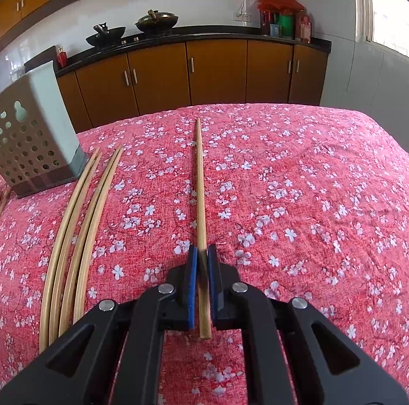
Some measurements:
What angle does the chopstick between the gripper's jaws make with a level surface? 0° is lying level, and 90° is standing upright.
0°

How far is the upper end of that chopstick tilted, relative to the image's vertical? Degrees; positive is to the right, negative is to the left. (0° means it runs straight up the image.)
-2

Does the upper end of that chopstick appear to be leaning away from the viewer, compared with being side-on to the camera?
Yep

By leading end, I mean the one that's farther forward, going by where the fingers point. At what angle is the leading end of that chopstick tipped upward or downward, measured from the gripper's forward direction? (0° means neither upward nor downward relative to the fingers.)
34° up

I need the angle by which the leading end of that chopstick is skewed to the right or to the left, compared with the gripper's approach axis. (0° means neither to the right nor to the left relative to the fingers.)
2° left

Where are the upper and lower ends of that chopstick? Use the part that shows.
(198,117) and (205,339)

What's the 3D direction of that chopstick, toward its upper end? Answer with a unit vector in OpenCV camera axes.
(-0.03, -0.75, 0.66)

